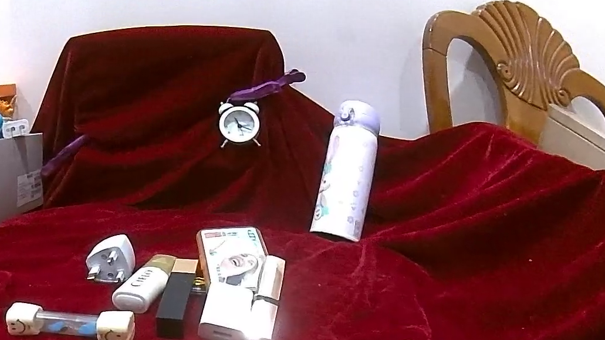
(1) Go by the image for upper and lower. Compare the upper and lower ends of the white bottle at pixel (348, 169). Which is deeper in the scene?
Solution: The upper end
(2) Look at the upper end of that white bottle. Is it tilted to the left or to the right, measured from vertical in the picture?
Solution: To the right
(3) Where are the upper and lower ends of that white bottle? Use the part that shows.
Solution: (358, 101) and (334, 238)
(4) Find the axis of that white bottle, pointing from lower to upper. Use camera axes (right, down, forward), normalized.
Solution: (0.20, -0.93, 0.30)
